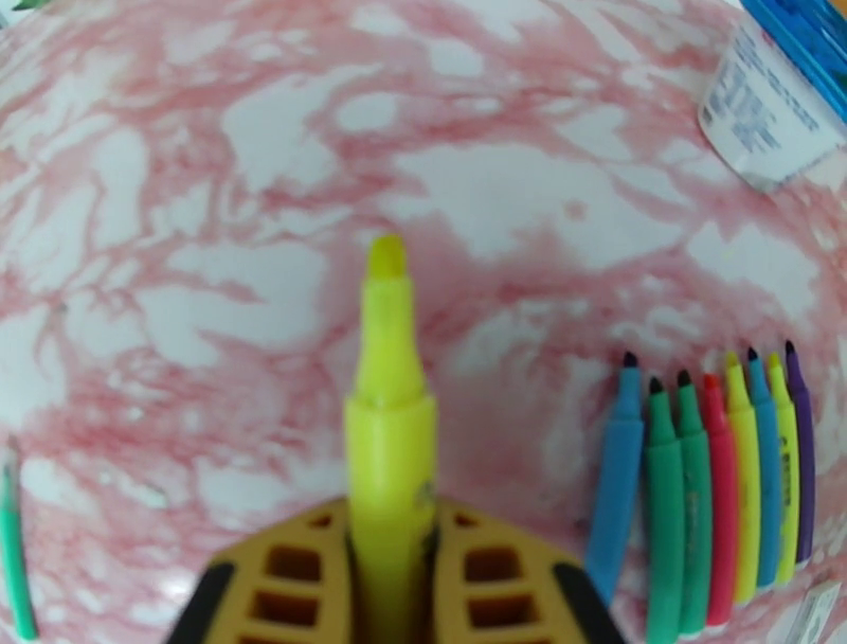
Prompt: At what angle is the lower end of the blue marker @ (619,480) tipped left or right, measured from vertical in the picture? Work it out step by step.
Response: Ends: lower (592,604); upper (630,352)
Result: 9° left.

